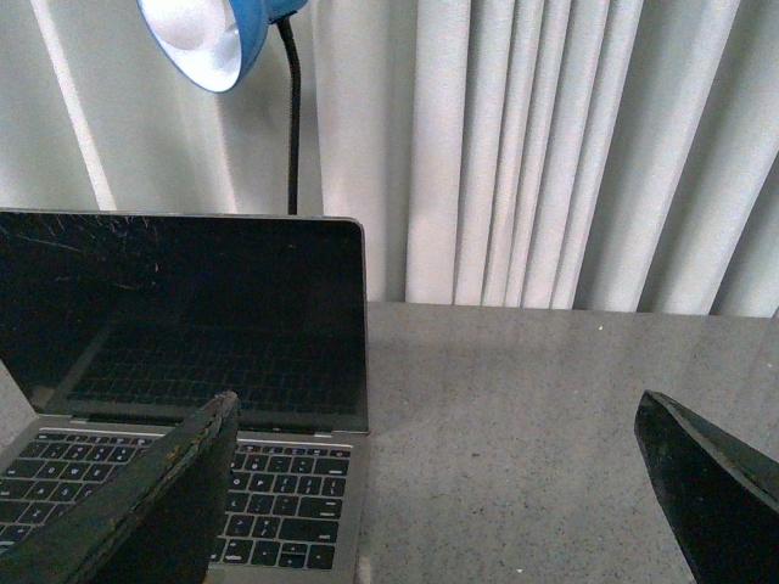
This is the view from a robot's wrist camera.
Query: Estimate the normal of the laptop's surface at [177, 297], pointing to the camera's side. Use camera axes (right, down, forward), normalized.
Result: (-0.06, 0.61, -0.79)
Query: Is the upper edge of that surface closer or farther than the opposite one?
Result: closer
